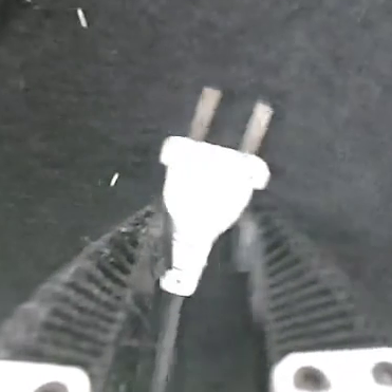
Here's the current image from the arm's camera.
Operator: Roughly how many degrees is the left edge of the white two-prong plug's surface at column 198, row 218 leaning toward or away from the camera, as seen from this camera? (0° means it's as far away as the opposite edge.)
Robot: 0°
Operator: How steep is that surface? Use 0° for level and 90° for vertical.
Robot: 2°
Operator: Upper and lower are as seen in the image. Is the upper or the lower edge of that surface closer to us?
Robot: the upper edge
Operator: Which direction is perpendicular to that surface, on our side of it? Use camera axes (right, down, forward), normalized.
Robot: [-0.01, 0.28, -0.96]
